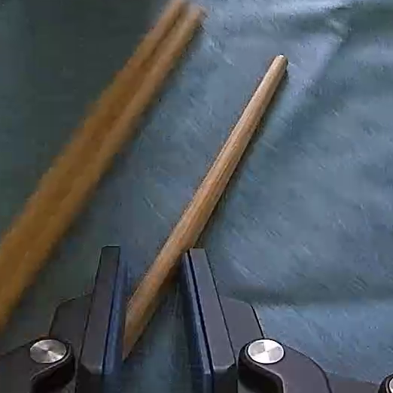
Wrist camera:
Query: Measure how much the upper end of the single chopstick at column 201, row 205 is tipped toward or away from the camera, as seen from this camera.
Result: 21° away
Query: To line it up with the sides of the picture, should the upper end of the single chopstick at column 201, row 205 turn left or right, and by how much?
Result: turn it 30° left
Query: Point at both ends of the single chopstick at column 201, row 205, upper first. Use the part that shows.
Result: column 284, row 56 and column 113, row 350
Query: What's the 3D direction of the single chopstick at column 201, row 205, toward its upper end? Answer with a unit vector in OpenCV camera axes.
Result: x=0.48, y=-0.82, z=0.32
